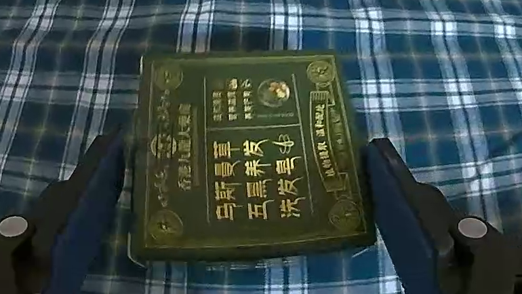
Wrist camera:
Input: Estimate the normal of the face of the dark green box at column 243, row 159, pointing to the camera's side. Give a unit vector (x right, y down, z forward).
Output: [0.05, -0.36, -0.93]
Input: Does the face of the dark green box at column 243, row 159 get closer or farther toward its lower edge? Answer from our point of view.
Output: Closer
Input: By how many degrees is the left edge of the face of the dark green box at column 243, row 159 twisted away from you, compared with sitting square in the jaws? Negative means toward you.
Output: 0
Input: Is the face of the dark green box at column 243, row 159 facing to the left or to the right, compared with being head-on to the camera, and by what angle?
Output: 1° right
